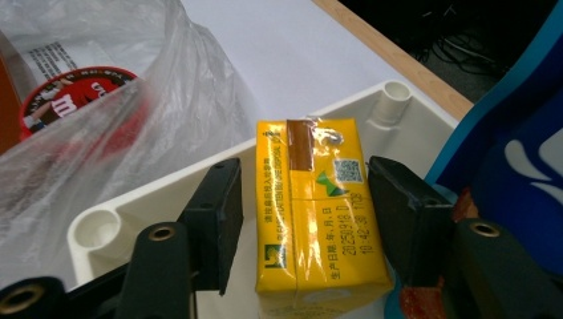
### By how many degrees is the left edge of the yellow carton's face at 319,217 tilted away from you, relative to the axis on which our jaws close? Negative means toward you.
0

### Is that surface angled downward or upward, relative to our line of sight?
up

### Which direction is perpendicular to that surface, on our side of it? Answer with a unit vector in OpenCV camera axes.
(0.02, -0.48, -0.88)

